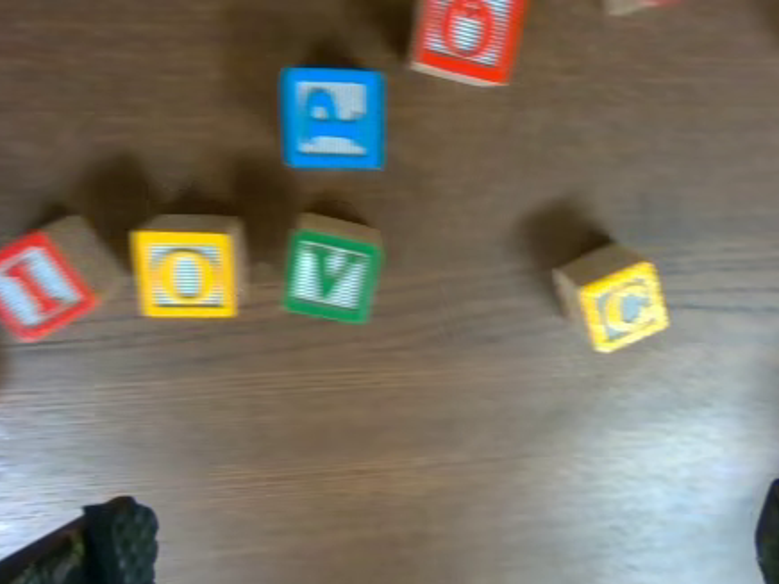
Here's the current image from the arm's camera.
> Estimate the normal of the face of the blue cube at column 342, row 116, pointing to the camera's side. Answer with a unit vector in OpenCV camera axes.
x=0.04, y=0.31, z=-0.95
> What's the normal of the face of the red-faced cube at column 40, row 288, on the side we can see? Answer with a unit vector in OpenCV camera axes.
x=0.08, y=0.33, z=-0.94
